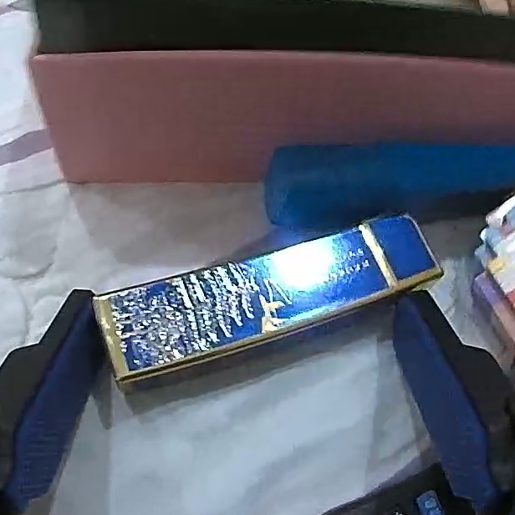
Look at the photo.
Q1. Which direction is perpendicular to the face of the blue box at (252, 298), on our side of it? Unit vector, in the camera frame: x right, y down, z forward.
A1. x=0.13, y=-0.39, z=-0.91

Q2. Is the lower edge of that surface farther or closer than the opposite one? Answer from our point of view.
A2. Closer

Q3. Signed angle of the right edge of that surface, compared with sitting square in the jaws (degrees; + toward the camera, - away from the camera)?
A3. -6

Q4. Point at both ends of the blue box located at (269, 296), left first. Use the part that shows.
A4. (103, 343) and (431, 239)

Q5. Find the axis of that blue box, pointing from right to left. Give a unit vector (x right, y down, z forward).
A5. x=-0.93, y=0.27, z=-0.25

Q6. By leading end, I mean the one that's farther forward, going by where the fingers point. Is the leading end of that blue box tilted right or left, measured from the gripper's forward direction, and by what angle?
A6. 71 degrees right

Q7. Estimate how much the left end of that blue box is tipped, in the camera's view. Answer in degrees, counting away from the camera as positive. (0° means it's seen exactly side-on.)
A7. -16

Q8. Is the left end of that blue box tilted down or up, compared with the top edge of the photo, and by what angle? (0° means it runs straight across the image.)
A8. 18 degrees down

